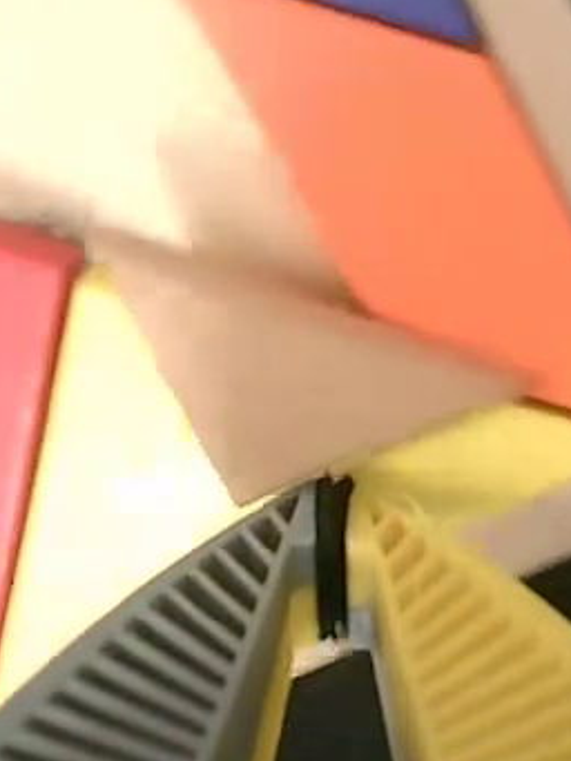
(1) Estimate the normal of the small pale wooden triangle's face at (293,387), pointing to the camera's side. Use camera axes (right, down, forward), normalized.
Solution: [-0.12, 0.36, -0.92]
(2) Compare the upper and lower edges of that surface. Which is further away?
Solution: Lower
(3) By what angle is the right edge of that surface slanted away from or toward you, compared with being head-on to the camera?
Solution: Toward by 7 deg
